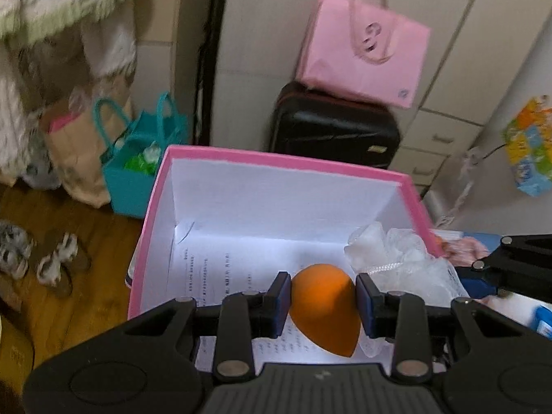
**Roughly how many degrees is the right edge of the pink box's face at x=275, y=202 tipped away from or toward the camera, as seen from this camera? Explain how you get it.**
Normal (right, down, forward): [0.04, 0.76, -0.65]
Result: away from the camera by 3 degrees

